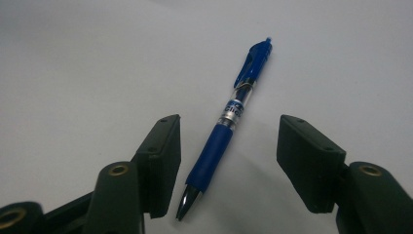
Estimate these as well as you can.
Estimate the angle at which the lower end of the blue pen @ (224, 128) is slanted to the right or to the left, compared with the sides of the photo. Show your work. Ends: lower (180, 220); upper (267, 37)
Result: 25 deg left
